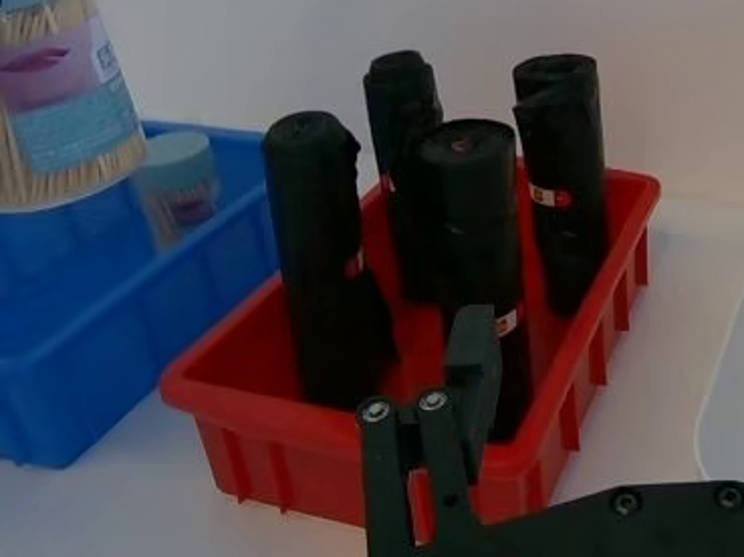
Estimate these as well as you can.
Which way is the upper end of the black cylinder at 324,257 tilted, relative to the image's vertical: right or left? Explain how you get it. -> Ends: upper 292,114; lower 358,407
Result: Left.
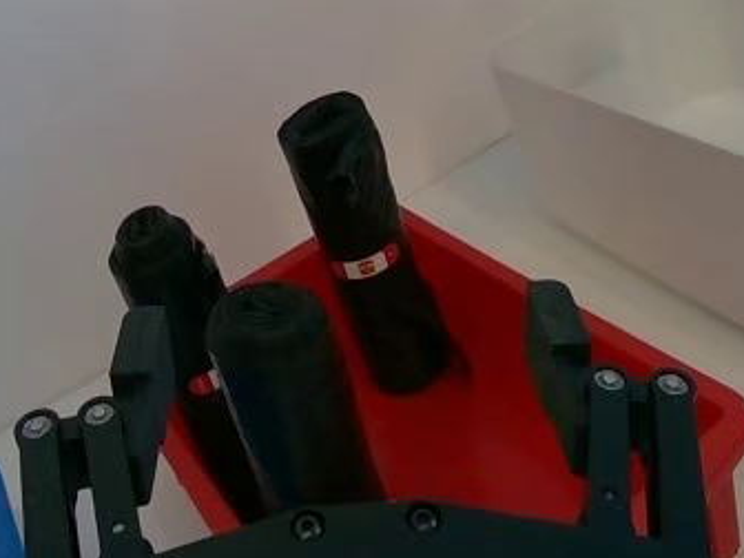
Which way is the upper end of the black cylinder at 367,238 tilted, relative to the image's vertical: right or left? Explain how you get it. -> Ends: upper 315,100; lower 421,387
Result: Left.
